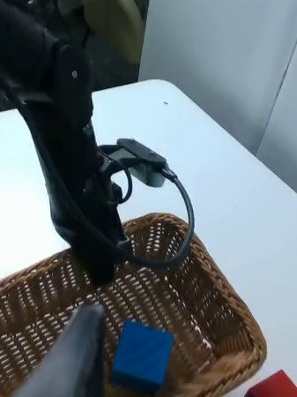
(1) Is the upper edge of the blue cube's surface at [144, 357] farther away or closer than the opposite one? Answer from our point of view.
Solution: farther away
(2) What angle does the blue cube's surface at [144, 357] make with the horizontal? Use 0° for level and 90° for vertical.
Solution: 4 deg
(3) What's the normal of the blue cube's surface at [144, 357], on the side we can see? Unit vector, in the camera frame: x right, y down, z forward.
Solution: (0.11, -0.72, -0.69)
